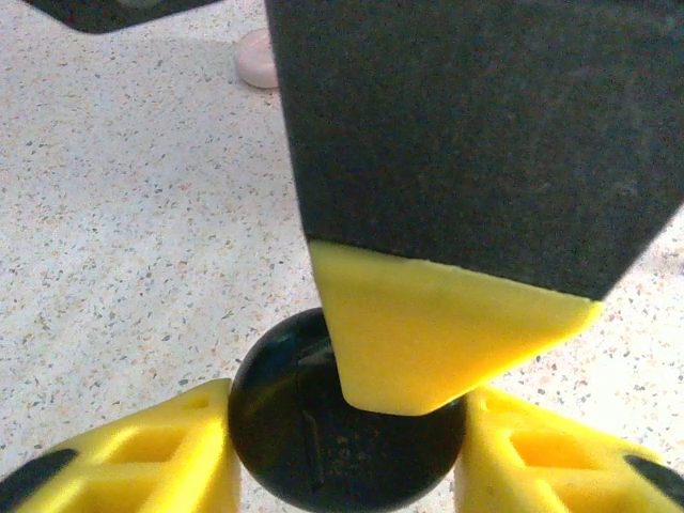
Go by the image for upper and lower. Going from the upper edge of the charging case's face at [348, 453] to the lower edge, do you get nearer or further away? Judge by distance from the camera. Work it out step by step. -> Normal (right, down, forward): (0.00, 0.27, -0.96)
Result: Further away
